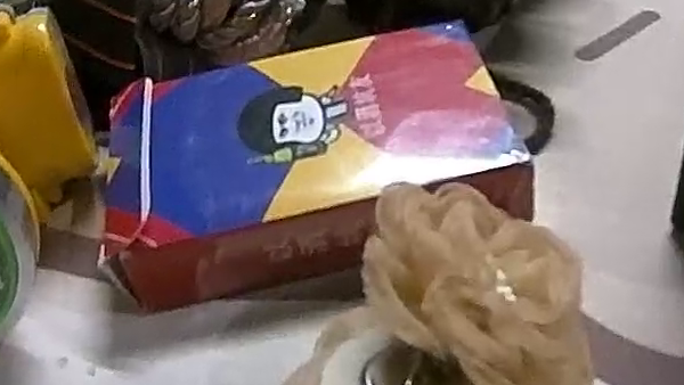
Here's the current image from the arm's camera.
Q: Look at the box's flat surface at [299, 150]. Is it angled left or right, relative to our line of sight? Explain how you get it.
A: Normal (right, down, forward): (-0.13, -0.72, -0.69)
Result: left
